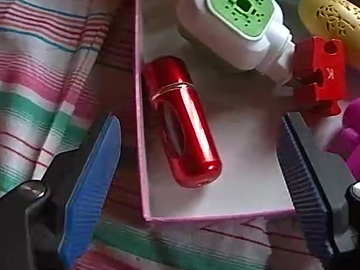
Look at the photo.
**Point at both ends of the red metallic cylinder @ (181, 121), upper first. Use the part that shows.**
(162, 56) and (201, 186)

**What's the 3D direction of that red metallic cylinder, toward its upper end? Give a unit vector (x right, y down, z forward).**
[-0.26, -0.90, 0.34]

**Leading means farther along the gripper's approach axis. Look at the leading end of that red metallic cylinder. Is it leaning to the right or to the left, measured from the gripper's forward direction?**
left

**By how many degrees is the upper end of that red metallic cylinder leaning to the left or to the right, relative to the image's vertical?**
left by 17 deg

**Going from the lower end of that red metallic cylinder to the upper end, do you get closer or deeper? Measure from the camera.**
deeper

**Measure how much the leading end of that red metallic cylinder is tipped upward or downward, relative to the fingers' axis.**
up by 37 deg

